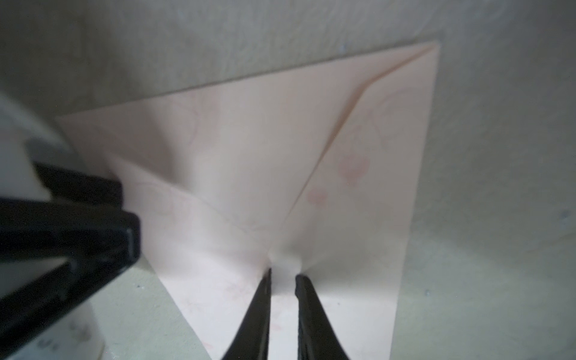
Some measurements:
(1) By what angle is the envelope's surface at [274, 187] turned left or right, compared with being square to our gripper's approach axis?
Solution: 4° left
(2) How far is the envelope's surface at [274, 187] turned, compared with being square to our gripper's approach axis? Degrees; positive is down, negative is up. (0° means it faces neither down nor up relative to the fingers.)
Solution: 3
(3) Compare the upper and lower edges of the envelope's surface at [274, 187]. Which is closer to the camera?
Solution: upper
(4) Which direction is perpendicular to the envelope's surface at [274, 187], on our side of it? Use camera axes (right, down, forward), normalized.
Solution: [-0.04, 0.50, -0.86]
